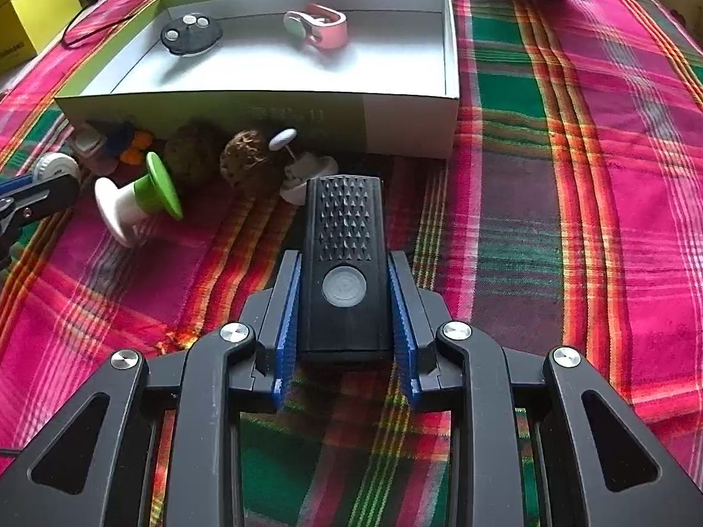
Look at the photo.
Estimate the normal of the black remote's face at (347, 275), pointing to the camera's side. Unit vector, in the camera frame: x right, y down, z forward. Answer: [-0.07, -0.40, -0.92]
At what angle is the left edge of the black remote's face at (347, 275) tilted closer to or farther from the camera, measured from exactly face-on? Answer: farther by 5 deg
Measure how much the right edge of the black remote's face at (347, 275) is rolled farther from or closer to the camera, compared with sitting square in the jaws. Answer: closer by 6 deg
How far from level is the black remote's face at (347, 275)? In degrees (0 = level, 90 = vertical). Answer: 2 deg
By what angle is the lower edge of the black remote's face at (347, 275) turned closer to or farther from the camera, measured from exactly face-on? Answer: closer by 22 deg
